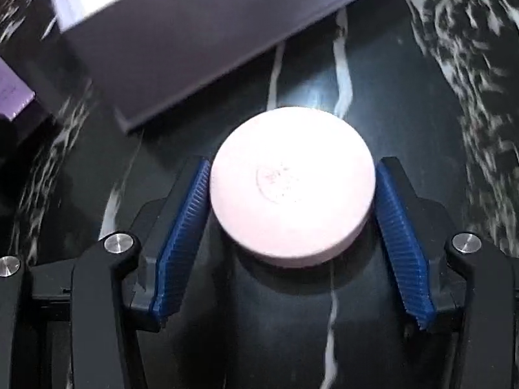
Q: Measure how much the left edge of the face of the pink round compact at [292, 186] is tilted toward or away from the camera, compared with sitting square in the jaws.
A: Away by 5 degrees.
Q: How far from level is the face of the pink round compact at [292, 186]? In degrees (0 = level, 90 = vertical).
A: 3 degrees.
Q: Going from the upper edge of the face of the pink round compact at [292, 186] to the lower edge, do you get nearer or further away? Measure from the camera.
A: Nearer.
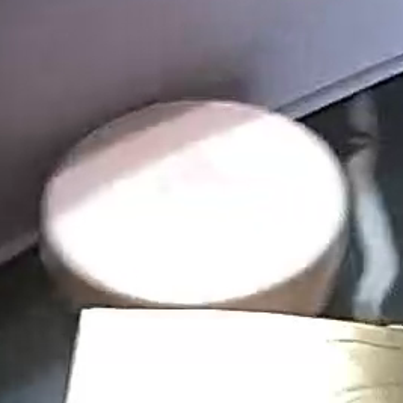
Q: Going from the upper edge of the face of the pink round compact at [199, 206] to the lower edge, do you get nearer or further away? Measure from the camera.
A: Nearer.
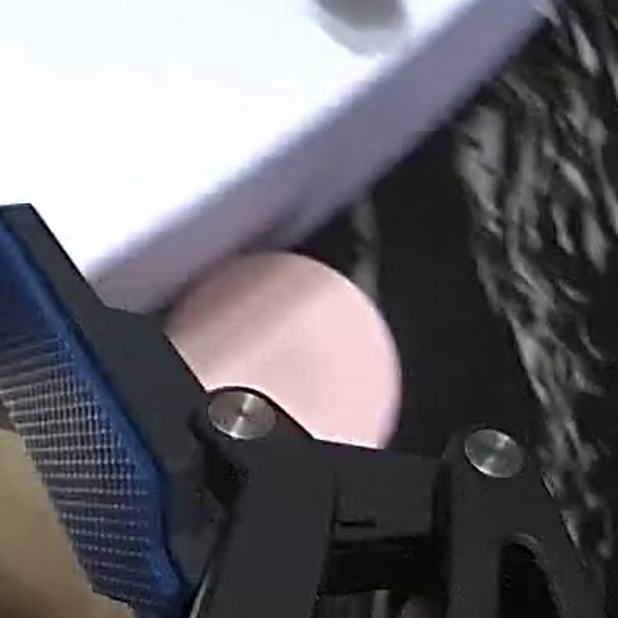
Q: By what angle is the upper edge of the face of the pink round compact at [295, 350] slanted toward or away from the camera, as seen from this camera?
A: Away by 25 degrees.
